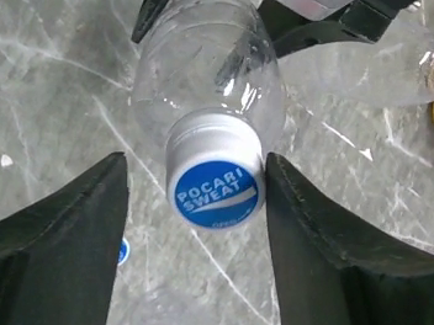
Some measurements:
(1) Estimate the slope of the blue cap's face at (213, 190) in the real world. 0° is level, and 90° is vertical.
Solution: 28 degrees
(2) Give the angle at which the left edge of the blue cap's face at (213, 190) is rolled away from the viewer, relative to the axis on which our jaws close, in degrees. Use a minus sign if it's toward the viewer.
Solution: -3
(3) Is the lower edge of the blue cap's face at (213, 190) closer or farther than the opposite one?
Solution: farther
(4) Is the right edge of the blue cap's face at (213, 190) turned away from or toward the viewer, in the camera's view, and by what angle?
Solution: 3 degrees away from the viewer
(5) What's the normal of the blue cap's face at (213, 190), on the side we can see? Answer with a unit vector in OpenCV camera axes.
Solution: [0.06, 0.45, -0.89]
